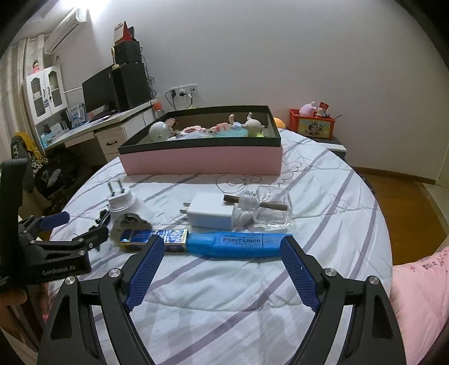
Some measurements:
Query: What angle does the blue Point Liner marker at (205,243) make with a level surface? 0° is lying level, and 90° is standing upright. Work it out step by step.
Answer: Ends: right (291,245); left (120,232)
Axis, left to right (right, down, forward): (0.99, 0.00, -0.14)
Up: (-0.09, -0.81, -0.58)
Result: 1°
